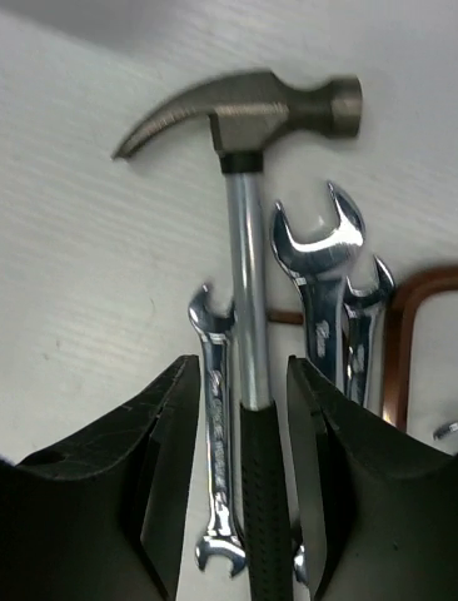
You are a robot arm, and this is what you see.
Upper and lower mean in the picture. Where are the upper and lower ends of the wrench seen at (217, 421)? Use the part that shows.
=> (210, 284) and (226, 577)
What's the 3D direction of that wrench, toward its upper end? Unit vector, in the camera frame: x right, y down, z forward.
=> (-0.04, -0.96, -0.28)
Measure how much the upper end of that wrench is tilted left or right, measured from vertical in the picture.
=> Left by 3 degrees
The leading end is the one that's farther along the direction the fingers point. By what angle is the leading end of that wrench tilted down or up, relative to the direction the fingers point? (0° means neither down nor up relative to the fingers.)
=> Up by 57 degrees
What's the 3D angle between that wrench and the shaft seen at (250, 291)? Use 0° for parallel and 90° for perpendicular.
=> 2 degrees
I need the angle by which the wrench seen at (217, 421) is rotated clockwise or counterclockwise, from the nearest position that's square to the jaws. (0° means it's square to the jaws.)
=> Counterclockwise by 2 degrees
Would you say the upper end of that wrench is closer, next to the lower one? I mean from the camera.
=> Yes
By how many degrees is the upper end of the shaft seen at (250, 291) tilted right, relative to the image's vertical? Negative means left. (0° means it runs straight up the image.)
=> -3
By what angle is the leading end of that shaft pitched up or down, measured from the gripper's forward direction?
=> Up by 59 degrees
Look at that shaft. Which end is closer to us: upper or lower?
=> The upper end
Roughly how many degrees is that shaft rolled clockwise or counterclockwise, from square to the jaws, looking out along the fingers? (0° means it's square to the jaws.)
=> Counterclockwise by 3 degrees
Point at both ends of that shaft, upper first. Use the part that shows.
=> (244, 173) and (256, 410)
